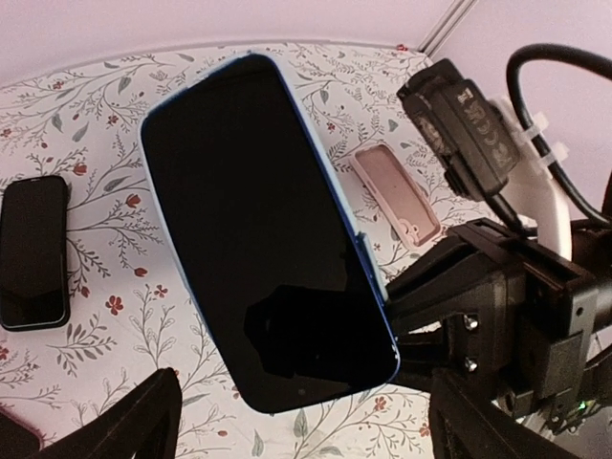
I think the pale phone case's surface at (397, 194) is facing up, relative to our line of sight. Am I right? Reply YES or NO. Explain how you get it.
Normal (right, down, forward): (0.36, -0.39, -0.84)
Result: YES
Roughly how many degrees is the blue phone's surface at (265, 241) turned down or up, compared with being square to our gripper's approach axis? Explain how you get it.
Normal (right, down, forward): (-0.18, 0.05, -0.98)
Fingers: (0.00, -0.44, 0.90)
Result: 23° up.
